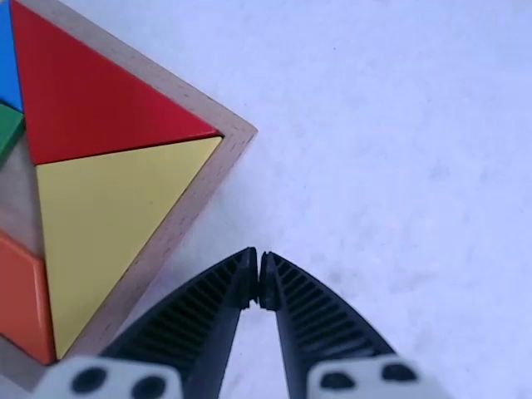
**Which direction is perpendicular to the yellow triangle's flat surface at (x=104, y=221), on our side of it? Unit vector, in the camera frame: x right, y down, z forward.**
x=0.13, y=-0.15, z=-0.98

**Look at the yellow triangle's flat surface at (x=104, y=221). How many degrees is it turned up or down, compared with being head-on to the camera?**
Up by 6 degrees

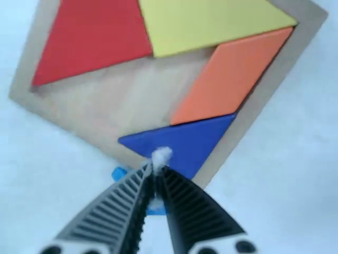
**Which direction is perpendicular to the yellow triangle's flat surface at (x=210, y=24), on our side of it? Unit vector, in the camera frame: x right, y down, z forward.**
x=-0.09, y=0.24, z=-0.97

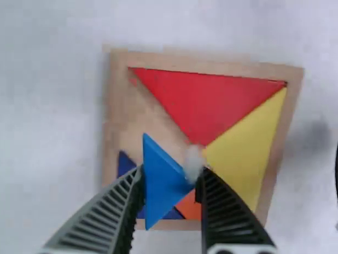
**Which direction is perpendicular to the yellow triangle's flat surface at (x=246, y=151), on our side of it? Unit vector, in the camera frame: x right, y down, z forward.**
x=0.10, y=0.24, z=-0.97

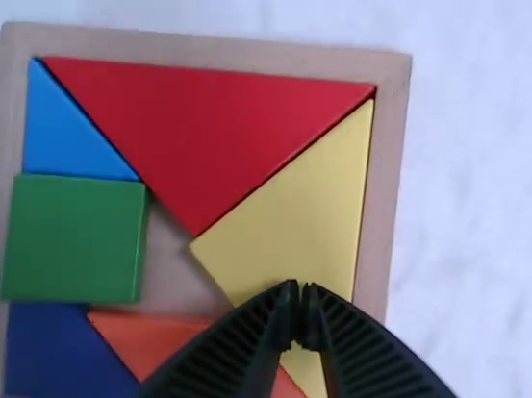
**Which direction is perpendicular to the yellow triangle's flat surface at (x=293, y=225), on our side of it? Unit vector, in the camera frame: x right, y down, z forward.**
x=-0.08, y=-0.02, z=-1.00

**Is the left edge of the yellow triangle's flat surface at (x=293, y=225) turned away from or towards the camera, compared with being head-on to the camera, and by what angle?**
Away by 1 degree

